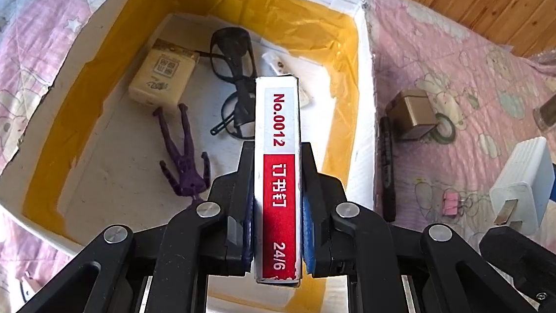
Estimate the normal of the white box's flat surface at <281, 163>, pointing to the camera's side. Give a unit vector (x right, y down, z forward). x=-0.03, y=-0.26, z=-0.97
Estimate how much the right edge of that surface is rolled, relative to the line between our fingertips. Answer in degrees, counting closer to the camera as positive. 3
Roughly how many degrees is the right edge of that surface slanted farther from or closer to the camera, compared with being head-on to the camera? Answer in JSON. {"direction": "closer", "degrees": 1}
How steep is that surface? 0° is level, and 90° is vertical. 19°
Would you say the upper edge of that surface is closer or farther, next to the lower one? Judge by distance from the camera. farther
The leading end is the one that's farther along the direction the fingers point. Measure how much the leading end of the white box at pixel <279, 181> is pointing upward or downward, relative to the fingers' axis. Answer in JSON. {"direction": "up", "degrees": 43}
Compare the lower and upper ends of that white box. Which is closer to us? lower
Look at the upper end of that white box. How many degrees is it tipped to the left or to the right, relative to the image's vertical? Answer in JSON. {"direction": "none", "degrees": 0}
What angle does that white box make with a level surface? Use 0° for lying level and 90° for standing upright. 7°
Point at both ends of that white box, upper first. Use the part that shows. <279, 75> and <278, 285>
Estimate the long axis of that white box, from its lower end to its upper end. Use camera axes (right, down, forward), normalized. x=0.00, y=-0.97, z=0.25
